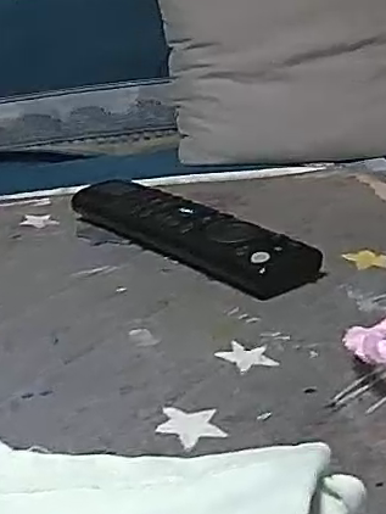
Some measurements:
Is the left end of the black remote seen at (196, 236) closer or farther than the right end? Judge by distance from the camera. Farther.
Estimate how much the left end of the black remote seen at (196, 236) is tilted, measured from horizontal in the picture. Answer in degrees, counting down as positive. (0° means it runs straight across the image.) -22
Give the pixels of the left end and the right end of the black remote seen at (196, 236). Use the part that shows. (75, 189) and (315, 286)
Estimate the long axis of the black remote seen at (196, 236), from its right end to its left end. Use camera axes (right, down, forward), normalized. [-0.65, -0.27, 0.71]
